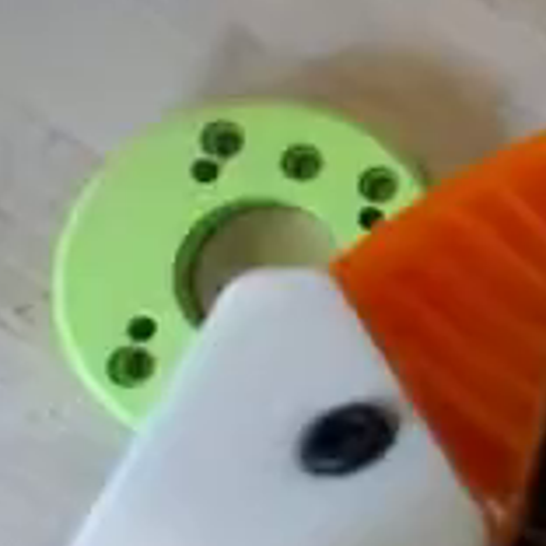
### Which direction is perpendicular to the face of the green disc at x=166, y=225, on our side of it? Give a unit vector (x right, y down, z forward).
x=-0.12, y=-0.14, z=-0.98

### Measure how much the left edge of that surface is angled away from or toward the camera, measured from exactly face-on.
away by 11 degrees

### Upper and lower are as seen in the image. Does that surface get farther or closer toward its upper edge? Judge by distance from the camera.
farther

